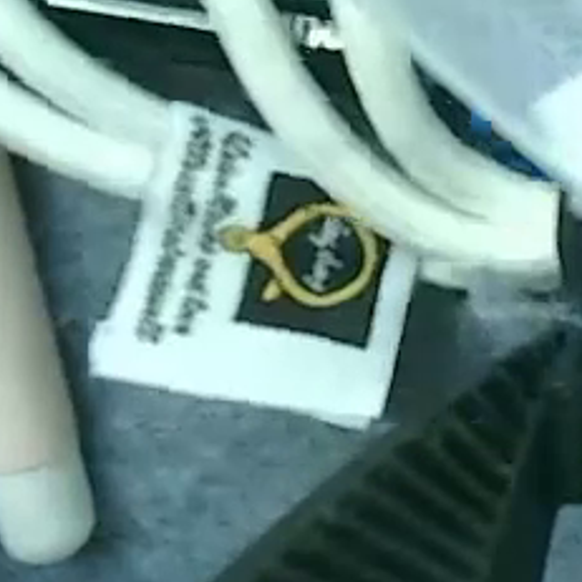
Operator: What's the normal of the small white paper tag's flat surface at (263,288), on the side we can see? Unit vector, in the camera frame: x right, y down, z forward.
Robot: [0.03, 0.13, -0.99]
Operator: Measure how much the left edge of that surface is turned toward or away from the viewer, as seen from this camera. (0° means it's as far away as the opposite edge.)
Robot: 1 degree toward the viewer
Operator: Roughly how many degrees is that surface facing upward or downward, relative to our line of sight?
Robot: 7 degrees downward
